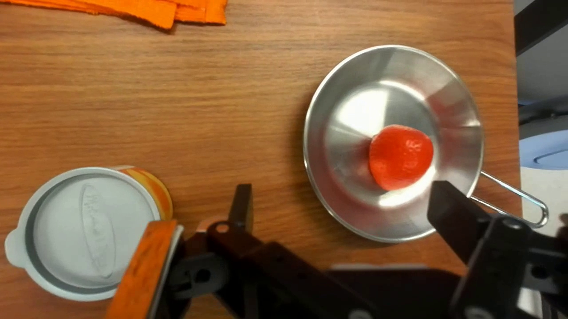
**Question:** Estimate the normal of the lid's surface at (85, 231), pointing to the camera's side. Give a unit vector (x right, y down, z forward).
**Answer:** (0.07, 0.05, -1.00)

